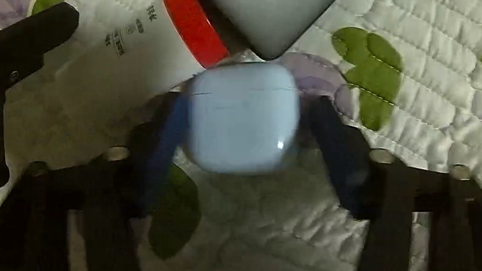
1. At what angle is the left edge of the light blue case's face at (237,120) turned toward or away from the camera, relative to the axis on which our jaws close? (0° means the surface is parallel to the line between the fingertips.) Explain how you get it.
Normal (right, down, forward): [-0.15, 0.03, -0.99]
Line between the fingertips: [1.00, 0.01, -0.02]
Result: Away from the camera by 7°
